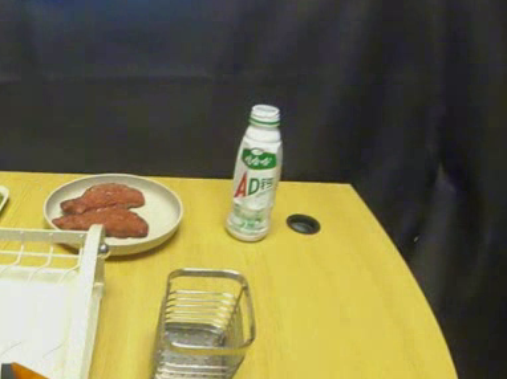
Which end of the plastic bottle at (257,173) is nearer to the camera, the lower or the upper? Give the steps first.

Ends: lower (243,240); upper (266,105)
Axis, upper to lower (right, down, forward): [-0.16, 0.93, 0.33]
Result: Upper.

